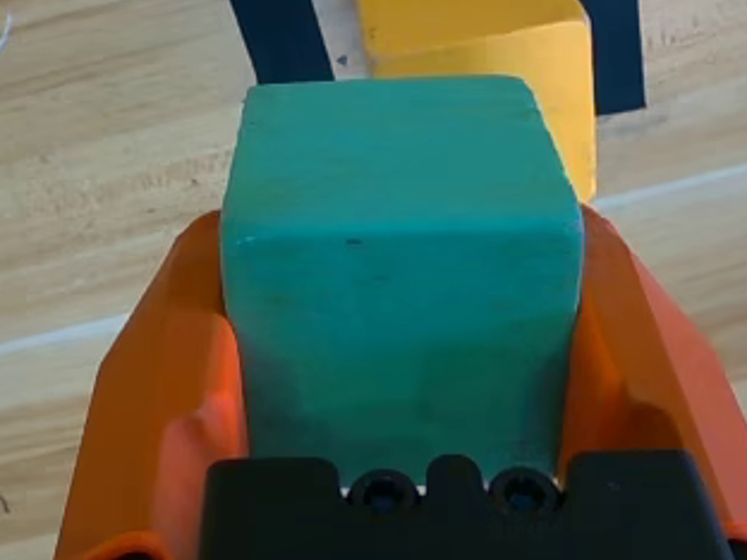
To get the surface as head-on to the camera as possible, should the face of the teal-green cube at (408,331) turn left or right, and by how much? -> turn it 2° left
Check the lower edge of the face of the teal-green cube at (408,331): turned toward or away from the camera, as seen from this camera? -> away
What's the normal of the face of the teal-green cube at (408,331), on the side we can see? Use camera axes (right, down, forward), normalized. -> x=0.00, y=0.60, z=-0.80
